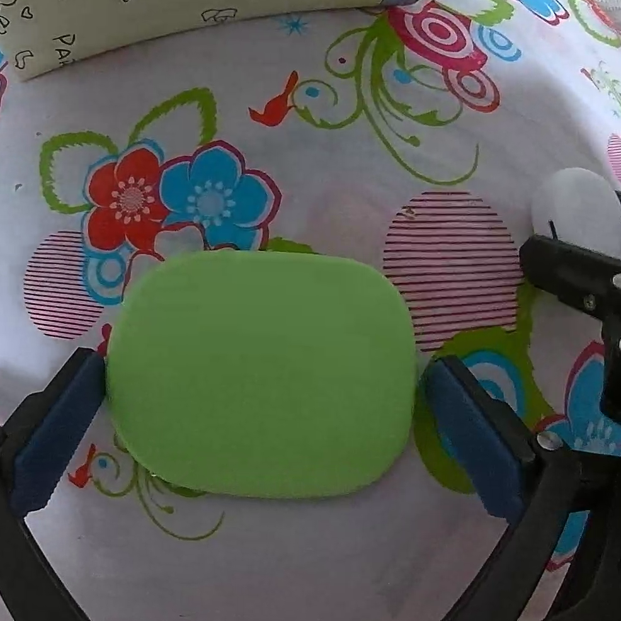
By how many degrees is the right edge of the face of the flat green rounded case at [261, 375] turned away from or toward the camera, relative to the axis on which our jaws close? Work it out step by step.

Normal (right, down, forward): (0.10, -0.15, -0.98)
Line between the fingertips: (0.99, -0.01, 0.13)
Result: 1° toward.

